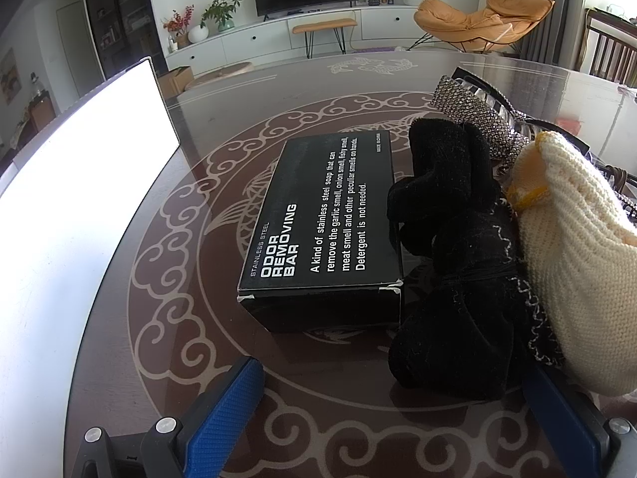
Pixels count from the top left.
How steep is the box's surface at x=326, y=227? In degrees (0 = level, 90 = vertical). 2°
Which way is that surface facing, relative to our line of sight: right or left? left
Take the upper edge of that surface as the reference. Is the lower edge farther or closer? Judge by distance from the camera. closer
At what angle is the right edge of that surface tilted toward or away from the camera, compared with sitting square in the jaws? 2° toward
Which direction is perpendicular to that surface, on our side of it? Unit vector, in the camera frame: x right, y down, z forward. [-0.21, -0.65, -0.73]
